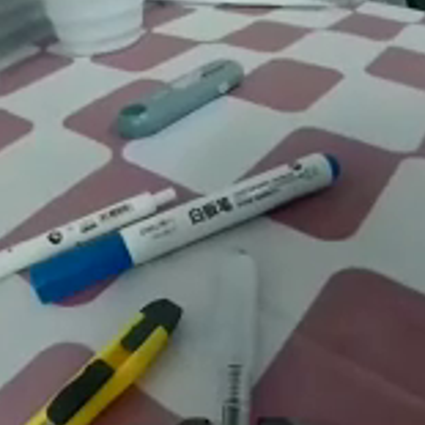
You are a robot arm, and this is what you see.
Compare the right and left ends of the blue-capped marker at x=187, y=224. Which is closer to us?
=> The left end
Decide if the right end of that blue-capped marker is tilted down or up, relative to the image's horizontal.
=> Up
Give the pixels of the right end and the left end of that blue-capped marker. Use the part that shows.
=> x=337, y=163 and x=33, y=286
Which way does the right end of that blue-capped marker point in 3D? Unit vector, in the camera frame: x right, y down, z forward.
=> (0.89, -0.36, 0.30)
